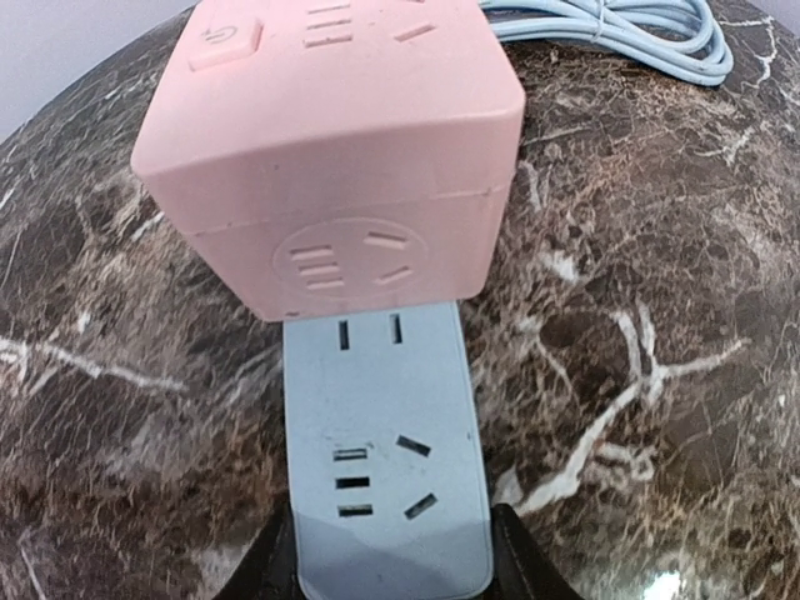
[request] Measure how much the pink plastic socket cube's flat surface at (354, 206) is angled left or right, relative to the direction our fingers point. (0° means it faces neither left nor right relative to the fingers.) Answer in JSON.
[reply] {"direction": "right", "degrees": 6}
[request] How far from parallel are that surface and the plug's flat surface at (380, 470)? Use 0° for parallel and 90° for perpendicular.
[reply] 87 degrees
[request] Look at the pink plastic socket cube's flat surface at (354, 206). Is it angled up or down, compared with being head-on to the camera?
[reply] down
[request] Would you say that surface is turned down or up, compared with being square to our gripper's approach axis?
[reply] down
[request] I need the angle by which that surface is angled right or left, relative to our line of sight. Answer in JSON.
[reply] {"direction": "right", "degrees": 4}
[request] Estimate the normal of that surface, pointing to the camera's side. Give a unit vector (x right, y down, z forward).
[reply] x=0.10, y=0.89, z=-0.45
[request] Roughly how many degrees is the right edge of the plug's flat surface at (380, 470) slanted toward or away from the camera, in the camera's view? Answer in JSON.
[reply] {"direction": "toward", "degrees": 6}
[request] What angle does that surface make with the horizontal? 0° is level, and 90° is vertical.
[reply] 1 degree
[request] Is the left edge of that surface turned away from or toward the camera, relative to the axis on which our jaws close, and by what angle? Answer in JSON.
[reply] {"direction": "away", "degrees": 3}
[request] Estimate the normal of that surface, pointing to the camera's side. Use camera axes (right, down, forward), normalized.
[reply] x=-0.06, y=-0.40, z=-0.92
